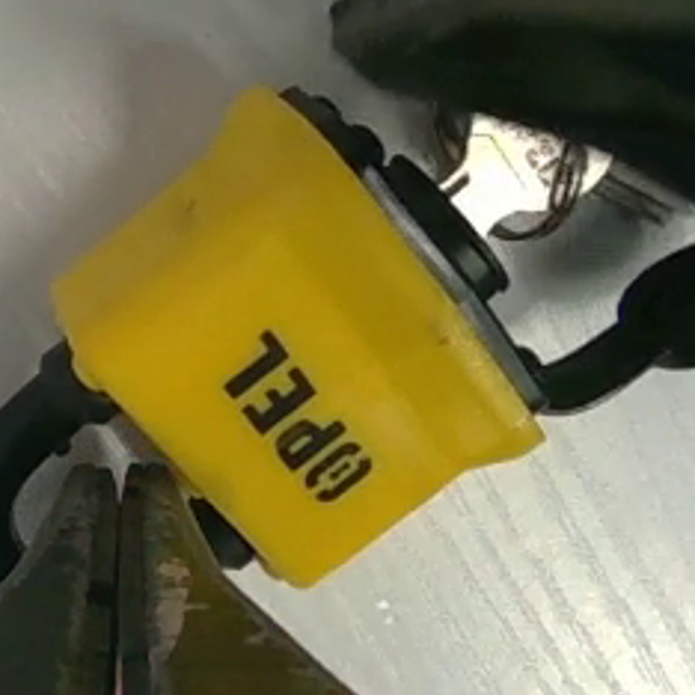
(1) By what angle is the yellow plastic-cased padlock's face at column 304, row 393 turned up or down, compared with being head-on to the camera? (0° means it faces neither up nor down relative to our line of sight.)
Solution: Down by 24°.
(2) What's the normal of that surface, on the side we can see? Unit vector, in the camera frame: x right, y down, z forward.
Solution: x=0.21, y=0.36, z=-0.91
